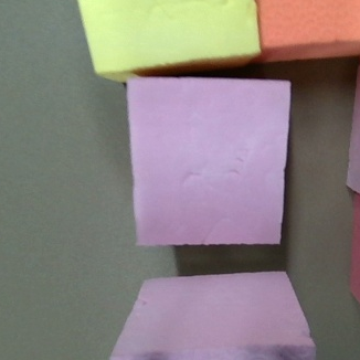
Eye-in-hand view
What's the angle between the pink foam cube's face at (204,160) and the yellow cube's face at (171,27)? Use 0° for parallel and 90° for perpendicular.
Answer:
1 degree
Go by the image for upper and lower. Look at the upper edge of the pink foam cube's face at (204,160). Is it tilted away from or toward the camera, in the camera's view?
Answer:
toward the camera
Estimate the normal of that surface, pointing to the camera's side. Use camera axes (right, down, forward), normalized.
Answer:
x=-0.02, y=0.20, z=-0.98
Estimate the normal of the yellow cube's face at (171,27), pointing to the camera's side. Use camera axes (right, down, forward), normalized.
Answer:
x=-0.04, y=0.19, z=-0.98
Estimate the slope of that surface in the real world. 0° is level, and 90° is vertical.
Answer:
0 degrees
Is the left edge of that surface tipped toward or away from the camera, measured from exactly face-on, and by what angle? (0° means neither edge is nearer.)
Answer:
3 degrees away from the camera
